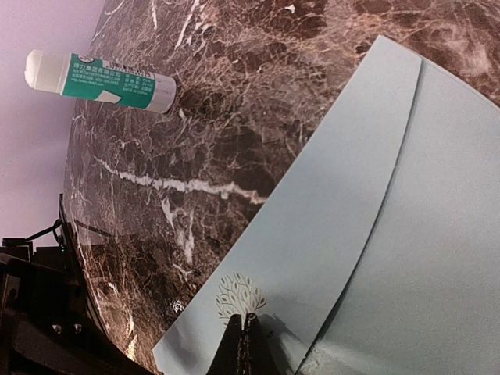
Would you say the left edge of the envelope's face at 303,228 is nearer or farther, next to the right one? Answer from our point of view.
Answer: Farther
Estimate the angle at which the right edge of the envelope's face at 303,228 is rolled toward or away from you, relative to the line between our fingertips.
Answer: Toward by 45 degrees
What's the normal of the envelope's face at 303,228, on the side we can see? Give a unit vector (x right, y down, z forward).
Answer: x=-0.70, y=-0.06, z=-0.71
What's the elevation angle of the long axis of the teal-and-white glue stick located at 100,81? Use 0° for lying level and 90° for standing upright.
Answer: 89 degrees
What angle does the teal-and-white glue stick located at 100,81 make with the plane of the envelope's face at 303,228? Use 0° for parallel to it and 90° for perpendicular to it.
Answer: 88 degrees
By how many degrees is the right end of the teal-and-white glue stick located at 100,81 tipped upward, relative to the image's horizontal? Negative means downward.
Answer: -11
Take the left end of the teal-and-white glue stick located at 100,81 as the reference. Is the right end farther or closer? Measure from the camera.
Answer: Farther
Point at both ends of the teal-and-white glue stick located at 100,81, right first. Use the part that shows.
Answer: 174,97 and 24,68
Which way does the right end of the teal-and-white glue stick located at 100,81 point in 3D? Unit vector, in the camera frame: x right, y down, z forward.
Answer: x=0.70, y=0.03, z=0.72
